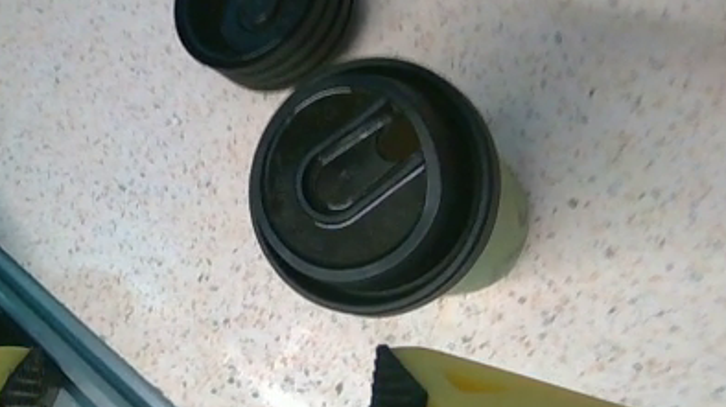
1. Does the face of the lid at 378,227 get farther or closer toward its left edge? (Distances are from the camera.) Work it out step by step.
Normal (right, down, forward): x=-0.44, y=-0.14, z=-0.89
Result: Farther
